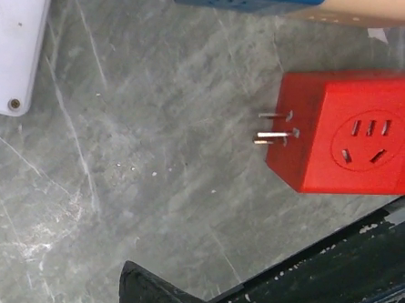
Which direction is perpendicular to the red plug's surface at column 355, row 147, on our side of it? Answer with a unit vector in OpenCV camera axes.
(0.16, 0.27, -0.95)

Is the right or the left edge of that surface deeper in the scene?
The right edge

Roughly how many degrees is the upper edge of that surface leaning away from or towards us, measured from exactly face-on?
Towards us by 18°

